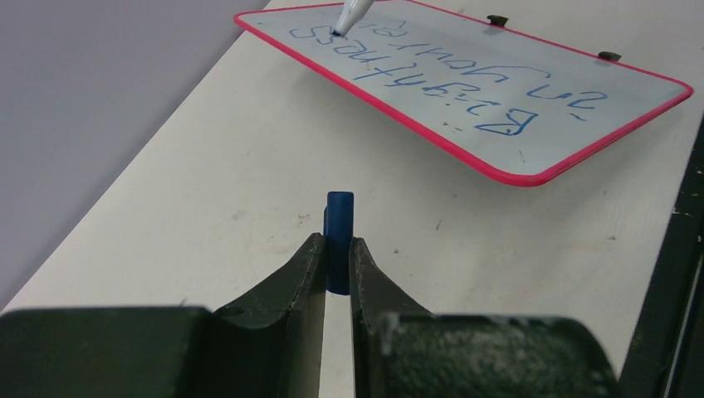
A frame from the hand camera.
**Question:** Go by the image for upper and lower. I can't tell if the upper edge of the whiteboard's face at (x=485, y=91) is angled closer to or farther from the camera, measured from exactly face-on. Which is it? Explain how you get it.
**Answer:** Normal (right, down, forward): x=0.06, y=-0.77, z=-0.64
Result: farther from the camera

